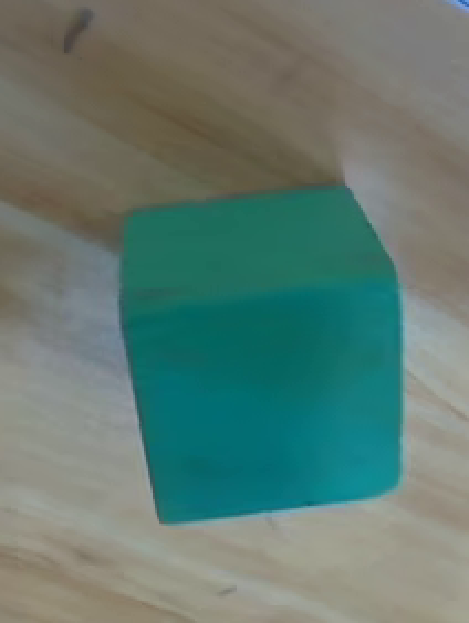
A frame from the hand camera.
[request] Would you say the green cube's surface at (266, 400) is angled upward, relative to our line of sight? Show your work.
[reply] Normal (right, down, forward): x=0.08, y=0.43, z=-0.90
Result: No
